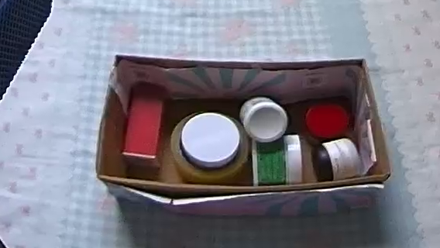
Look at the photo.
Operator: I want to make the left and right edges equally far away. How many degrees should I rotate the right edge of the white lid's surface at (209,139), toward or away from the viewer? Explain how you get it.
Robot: Normal (right, down, forward): [-0.04, -0.37, -0.93]
Result: turn it 4° away from the viewer
